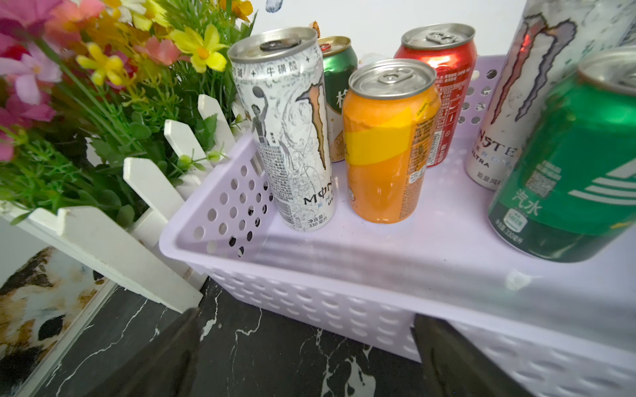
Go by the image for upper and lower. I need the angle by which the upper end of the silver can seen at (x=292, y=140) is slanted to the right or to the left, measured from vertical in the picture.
To the left by 11°
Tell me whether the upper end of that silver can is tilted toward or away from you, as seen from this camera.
Toward me
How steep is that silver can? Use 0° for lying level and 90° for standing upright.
86°
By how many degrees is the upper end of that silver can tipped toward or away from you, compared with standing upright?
Away from me by 2°
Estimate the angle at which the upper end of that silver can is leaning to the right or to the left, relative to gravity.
To the right by 4°
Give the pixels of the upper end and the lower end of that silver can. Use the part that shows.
(x=271, y=30) and (x=309, y=230)
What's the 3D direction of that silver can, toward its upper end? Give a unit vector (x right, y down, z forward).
(-0.10, -0.72, -0.69)
